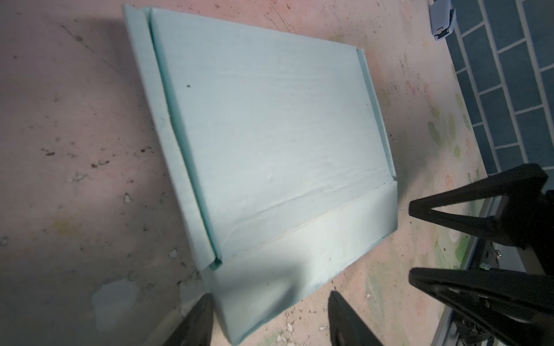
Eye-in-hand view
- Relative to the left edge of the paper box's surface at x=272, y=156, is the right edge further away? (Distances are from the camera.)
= Yes
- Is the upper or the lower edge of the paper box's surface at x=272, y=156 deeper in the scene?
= Upper
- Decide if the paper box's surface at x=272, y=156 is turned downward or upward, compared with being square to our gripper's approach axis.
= Up
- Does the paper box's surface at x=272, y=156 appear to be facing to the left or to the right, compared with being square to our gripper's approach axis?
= Right
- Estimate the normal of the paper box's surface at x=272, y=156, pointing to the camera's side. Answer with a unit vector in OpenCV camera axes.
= x=0.52, y=-0.22, z=-0.83
